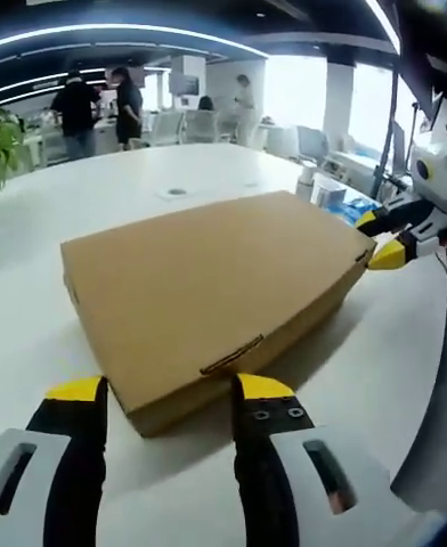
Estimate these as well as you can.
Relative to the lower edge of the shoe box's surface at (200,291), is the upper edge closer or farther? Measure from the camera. Farther.
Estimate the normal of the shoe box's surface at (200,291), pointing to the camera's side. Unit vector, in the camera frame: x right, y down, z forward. x=0.14, y=-0.76, z=-0.64
